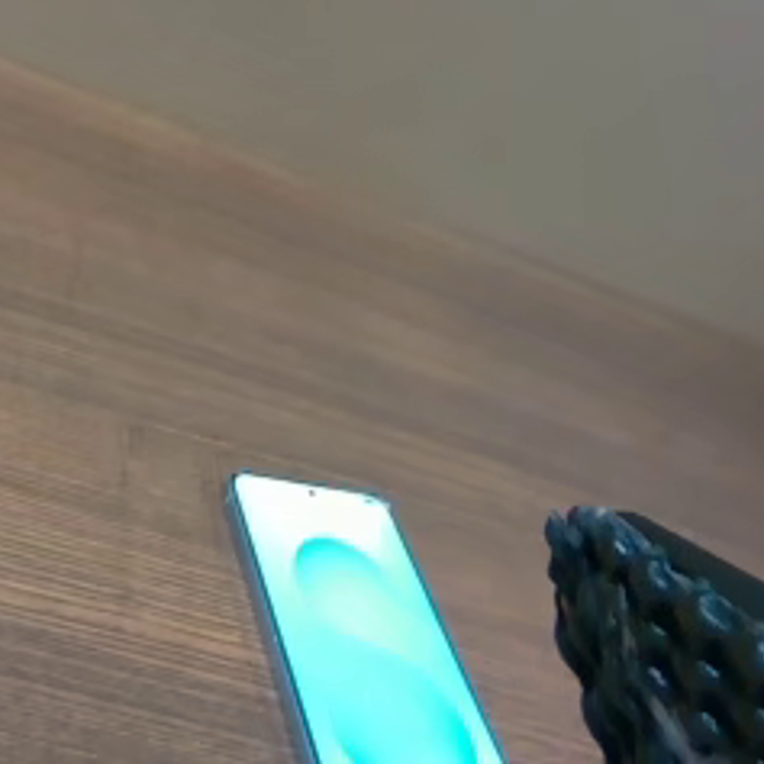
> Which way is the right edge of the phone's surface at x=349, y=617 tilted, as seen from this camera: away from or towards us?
away
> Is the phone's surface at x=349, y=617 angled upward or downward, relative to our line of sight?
up
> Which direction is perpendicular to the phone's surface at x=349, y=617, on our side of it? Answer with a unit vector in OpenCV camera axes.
x=0.48, y=-0.72, z=-0.50
